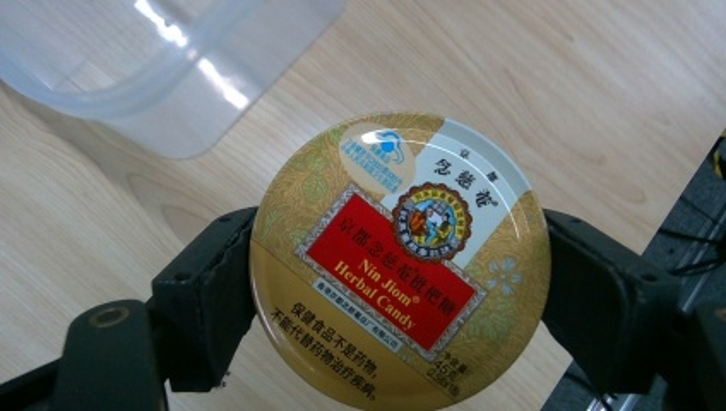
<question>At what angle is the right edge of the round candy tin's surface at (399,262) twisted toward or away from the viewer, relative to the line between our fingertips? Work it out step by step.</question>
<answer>Normal (right, down, forward): (0.01, -0.01, -1.00)
Line between the fingertips: (1.00, 0.01, 0.01)
Result: 0°</answer>
